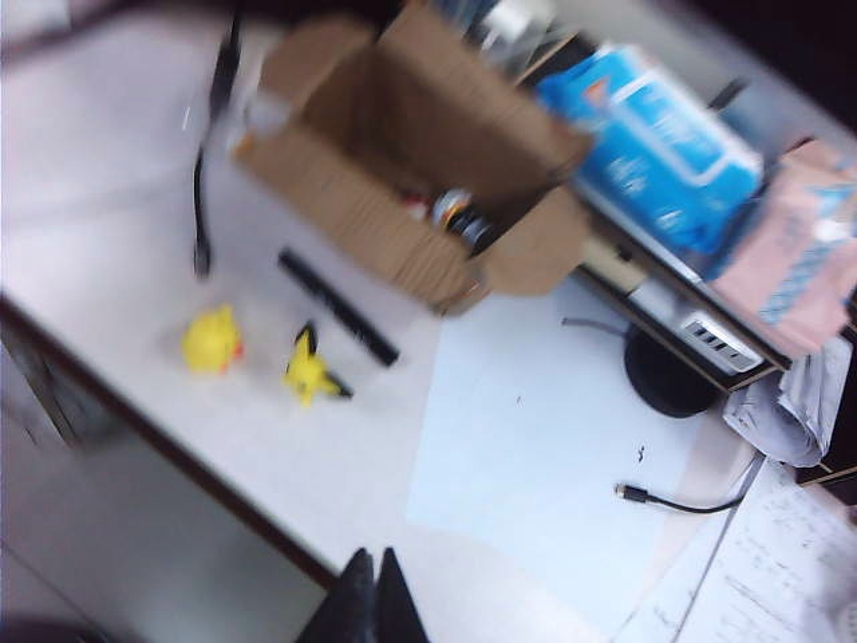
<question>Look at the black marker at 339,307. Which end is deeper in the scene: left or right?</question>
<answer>The left end.</answer>
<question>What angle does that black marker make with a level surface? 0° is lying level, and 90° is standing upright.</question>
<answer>2°.</answer>
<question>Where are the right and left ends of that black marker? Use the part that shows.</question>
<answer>394,360 and 281,251</answer>
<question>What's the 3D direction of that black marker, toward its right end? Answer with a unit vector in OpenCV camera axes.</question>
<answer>[0.72, 0.68, -0.14]</answer>
